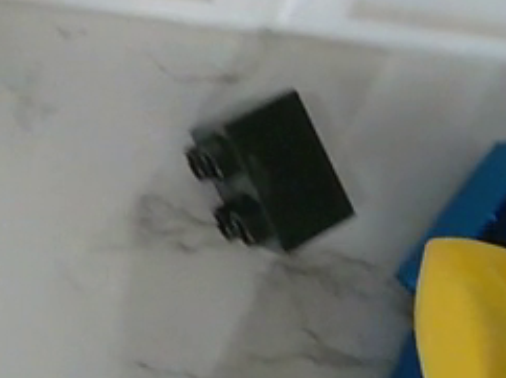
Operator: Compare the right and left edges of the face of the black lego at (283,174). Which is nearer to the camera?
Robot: left
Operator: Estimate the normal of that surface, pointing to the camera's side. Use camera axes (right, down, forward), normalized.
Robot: (0.31, 0.01, -0.95)
